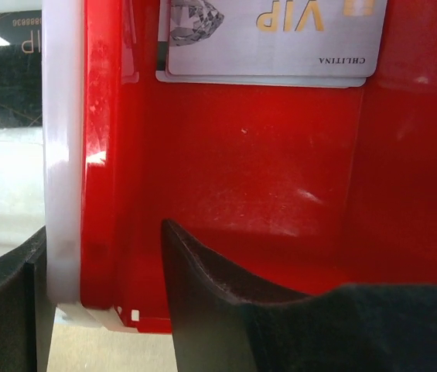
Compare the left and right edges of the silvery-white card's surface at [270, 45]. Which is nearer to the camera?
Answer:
The left edge.
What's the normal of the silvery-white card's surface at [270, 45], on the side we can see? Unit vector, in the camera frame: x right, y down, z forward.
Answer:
x=0.13, y=0.18, z=-0.98
